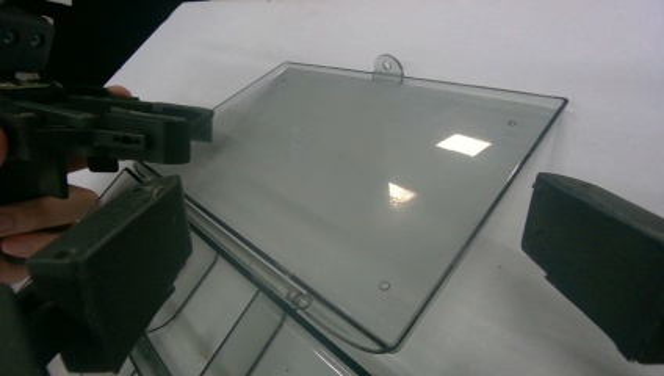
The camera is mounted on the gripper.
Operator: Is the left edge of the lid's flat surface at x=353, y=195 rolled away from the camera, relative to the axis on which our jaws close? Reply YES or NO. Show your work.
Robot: Normal (right, down, forward): [-0.44, -0.49, -0.75]
Line between the fingertips: [1.00, 0.01, 0.01]
Result: YES
